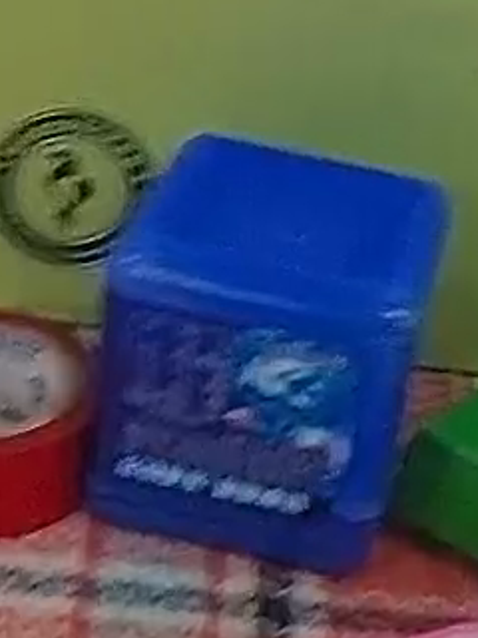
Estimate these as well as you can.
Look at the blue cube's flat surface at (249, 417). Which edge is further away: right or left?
The left edge.
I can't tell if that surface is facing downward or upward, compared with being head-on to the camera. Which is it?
Down.
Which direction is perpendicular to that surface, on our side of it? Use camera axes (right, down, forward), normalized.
x=-0.21, y=0.48, z=-0.85
